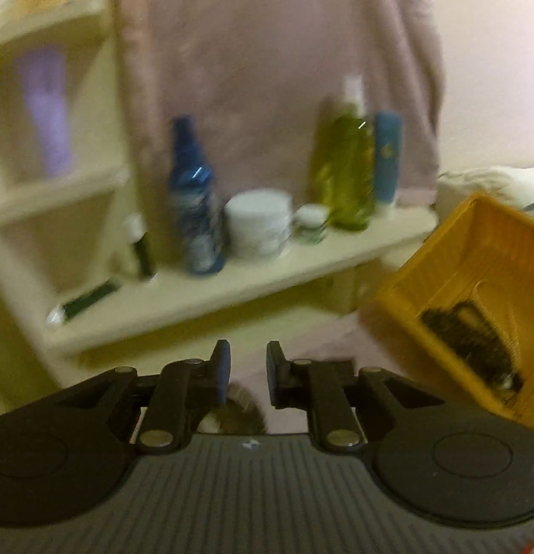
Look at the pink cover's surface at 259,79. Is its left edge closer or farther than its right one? Closer
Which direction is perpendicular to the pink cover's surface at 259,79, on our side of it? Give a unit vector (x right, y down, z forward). (0.40, 0.50, -0.77)
